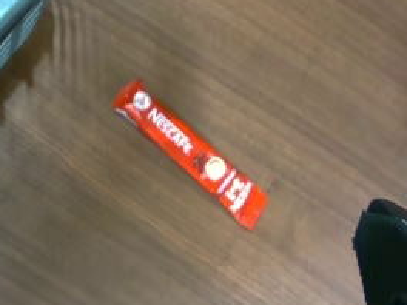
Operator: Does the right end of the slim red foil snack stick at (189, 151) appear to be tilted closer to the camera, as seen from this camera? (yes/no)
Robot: no
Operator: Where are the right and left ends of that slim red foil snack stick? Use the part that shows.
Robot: (262, 216) and (121, 91)
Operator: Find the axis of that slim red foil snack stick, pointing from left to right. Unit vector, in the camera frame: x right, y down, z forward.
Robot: [0.73, 0.64, 0.22]
